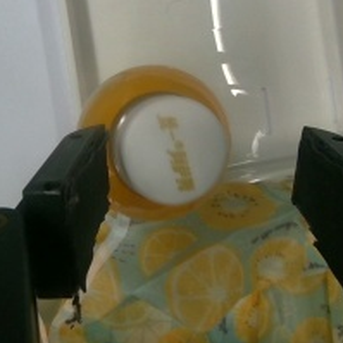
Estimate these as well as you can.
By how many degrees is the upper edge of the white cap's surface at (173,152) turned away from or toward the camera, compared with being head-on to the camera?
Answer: toward the camera by 7 deg
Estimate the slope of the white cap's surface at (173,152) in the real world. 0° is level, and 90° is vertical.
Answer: 5 deg
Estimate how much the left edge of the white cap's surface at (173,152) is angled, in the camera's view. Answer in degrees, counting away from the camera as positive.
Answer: -7
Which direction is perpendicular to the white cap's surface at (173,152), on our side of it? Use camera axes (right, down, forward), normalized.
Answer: (0.11, 0.18, -0.98)
